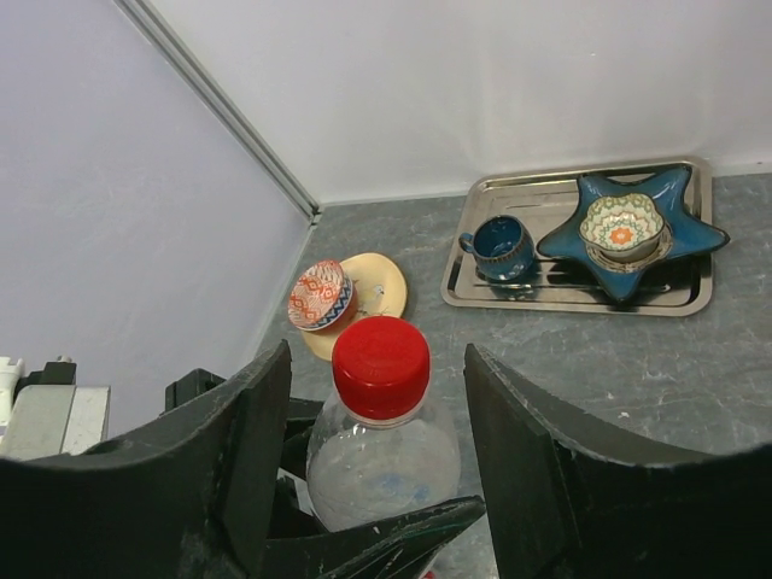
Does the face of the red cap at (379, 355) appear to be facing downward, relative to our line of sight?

no

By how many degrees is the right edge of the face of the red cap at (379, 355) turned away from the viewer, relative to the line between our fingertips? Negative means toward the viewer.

-5

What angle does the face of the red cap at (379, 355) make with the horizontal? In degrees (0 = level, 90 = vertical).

23 deg

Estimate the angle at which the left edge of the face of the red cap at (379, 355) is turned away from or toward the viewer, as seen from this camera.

7 deg away

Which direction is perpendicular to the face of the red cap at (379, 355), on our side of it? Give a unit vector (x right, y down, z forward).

(-0.08, -0.68, -0.73)

